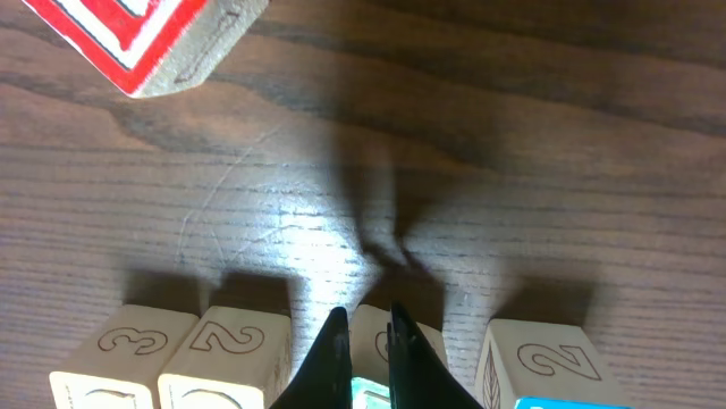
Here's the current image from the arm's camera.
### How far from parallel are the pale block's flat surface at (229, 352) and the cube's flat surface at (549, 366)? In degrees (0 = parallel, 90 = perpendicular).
3°

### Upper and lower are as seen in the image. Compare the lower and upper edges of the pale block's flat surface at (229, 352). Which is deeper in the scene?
upper

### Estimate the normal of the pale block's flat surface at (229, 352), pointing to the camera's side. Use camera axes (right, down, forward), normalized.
x=0.09, y=-0.90, z=-0.42

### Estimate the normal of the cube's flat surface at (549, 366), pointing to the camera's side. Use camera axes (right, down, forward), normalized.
x=0.04, y=-0.92, z=-0.39

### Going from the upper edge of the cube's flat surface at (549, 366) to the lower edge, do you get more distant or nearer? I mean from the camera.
nearer

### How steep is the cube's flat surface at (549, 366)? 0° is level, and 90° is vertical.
88°

